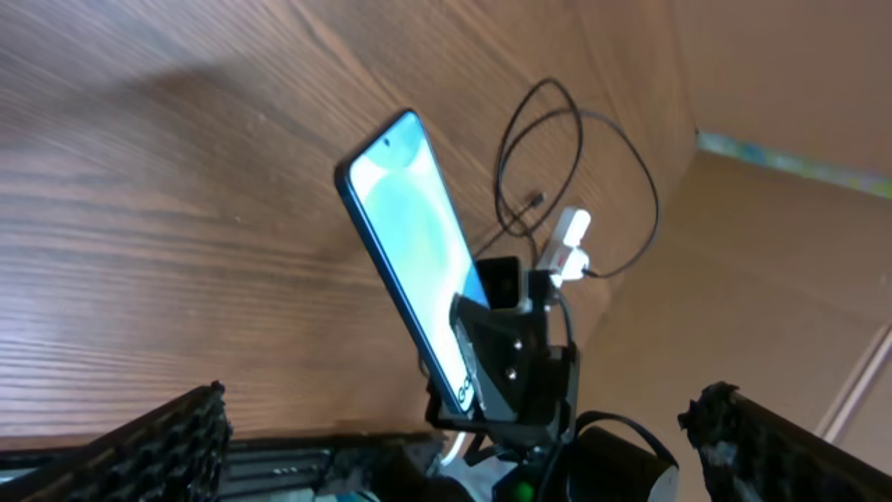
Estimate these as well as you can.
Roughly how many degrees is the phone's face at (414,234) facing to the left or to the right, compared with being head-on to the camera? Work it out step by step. Normal (right, down, forward): (0.87, -0.06, -0.50)
Result: To the right by 56 deg
